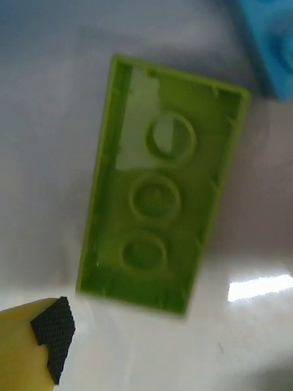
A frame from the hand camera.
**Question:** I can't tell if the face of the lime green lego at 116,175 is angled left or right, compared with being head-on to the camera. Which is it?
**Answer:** left

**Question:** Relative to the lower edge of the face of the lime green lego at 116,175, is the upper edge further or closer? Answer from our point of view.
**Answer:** closer

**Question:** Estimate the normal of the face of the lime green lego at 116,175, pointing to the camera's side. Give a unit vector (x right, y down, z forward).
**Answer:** x=-0.18, y=0.28, z=-0.94

